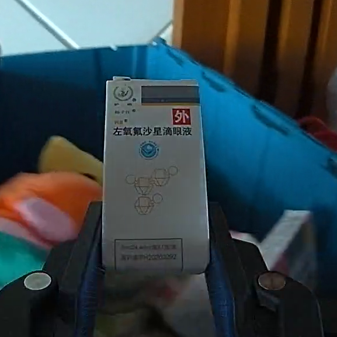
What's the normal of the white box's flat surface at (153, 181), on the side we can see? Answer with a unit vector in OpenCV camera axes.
[0.09, -0.26, -0.96]

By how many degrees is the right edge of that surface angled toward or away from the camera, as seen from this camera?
Away by 3°.

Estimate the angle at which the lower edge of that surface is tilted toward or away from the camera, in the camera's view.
Toward by 13°.

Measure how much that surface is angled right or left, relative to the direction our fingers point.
Right by 3°.

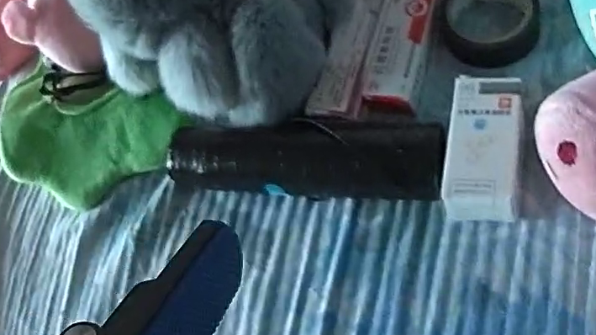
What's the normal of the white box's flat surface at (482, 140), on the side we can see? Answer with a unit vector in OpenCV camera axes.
[-0.43, -0.40, -0.81]

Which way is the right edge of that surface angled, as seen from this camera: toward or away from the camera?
Toward.

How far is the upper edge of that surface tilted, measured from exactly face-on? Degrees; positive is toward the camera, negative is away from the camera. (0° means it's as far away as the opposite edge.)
-26

